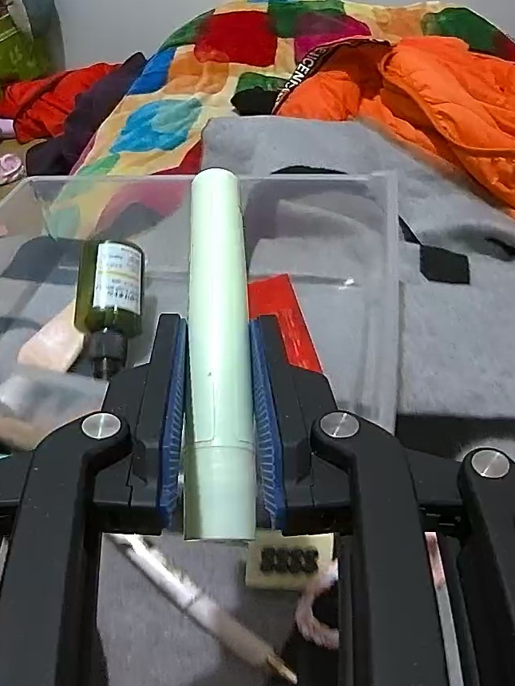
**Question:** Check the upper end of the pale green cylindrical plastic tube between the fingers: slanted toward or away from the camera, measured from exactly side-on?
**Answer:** Away from the camera

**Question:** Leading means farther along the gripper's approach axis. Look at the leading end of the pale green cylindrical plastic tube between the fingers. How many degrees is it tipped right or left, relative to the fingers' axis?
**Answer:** 1° left

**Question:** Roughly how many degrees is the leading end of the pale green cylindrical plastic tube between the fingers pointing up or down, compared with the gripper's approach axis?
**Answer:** 33° up

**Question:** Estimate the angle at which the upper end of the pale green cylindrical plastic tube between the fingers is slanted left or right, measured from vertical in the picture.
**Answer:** 1° left

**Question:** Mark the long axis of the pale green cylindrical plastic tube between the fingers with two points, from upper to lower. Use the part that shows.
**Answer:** x=213, y=169 and x=223, y=545

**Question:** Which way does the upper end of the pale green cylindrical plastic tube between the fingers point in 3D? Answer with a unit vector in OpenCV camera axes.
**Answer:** (-0.07, -0.89, 0.45)

